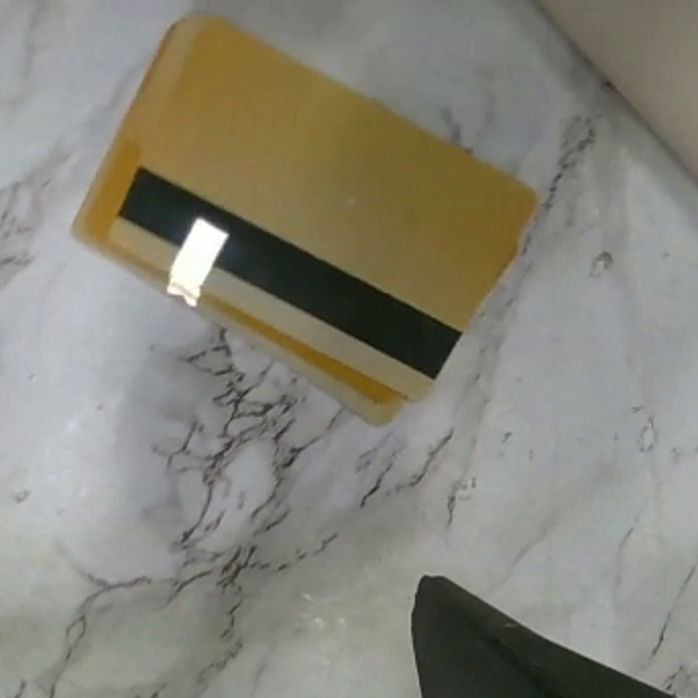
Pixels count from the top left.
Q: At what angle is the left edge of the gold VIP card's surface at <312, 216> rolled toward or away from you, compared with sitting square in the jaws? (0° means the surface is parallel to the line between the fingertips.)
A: 5 degrees away
